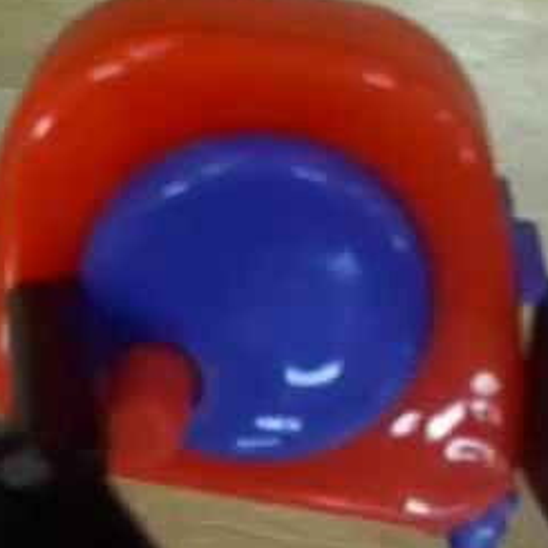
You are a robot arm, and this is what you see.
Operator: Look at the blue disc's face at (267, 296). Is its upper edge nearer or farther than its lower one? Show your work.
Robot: Normal (right, down, forward): (0.10, 0.30, -0.95)
Result: Nearer.
